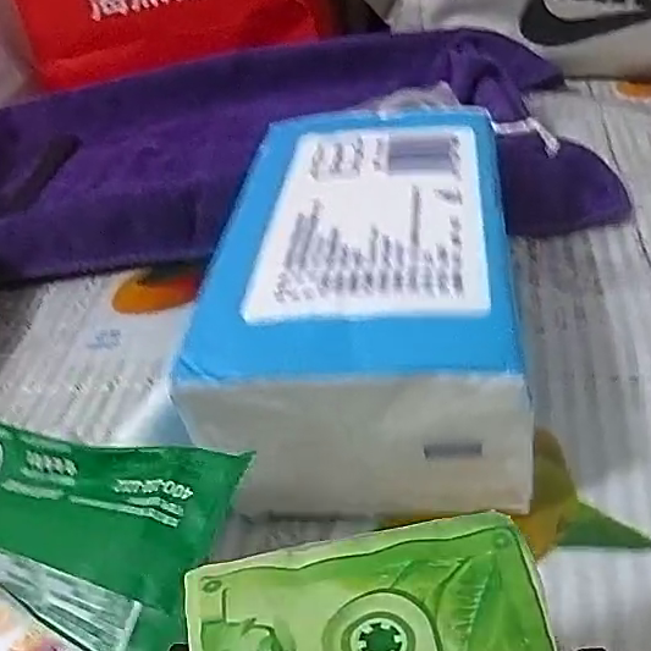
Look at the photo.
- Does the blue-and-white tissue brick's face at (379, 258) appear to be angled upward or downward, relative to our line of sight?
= up
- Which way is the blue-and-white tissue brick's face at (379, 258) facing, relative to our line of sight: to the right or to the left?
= left
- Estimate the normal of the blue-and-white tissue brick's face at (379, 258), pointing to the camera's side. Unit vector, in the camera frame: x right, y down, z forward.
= (-0.15, -0.77, -0.62)
